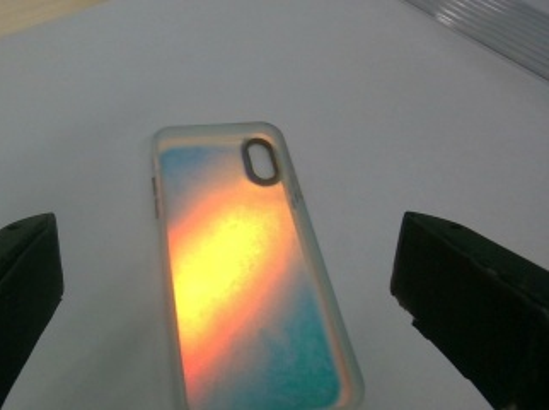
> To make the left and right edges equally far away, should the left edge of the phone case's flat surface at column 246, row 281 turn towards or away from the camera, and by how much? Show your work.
Normal (right, down, forward): (0.28, -0.51, -0.81)
Result: Turn it 14 degrees away from the camera.
